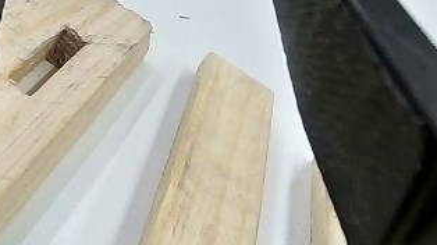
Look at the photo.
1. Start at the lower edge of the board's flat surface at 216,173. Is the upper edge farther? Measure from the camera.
yes
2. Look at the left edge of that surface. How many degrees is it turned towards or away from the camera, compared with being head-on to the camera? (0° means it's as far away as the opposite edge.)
22 degrees towards the camera
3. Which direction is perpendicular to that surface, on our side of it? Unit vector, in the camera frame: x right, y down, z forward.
x=0.34, y=-0.51, z=-0.79
